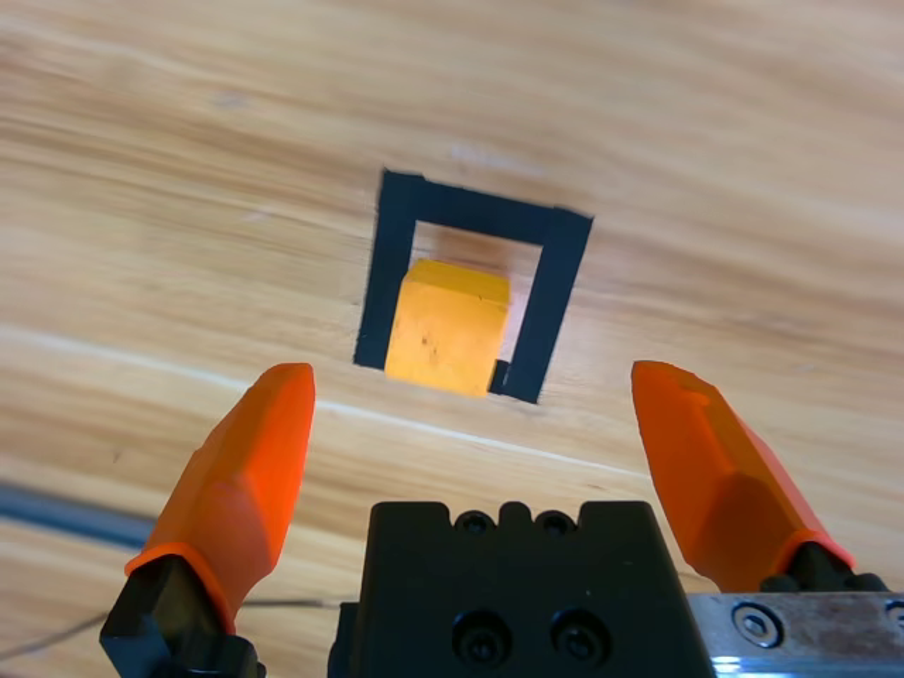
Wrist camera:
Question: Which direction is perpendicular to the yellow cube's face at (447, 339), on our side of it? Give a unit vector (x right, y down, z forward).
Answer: [-0.09, 0.33, -0.94]

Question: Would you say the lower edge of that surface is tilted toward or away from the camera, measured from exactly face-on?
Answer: Away from the camera.

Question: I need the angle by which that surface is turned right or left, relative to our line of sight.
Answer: Left by 6°.

